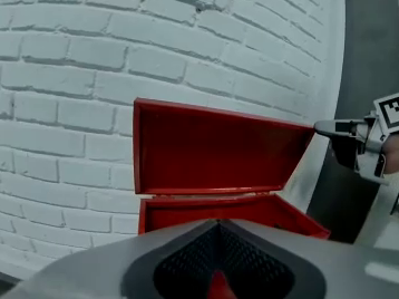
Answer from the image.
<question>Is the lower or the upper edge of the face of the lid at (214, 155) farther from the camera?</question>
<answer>The lower edge</answer>
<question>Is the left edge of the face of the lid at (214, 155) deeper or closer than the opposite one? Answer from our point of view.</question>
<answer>Closer</answer>
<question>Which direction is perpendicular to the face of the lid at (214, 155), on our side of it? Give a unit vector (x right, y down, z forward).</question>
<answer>x=0.20, y=0.55, z=-0.81</answer>
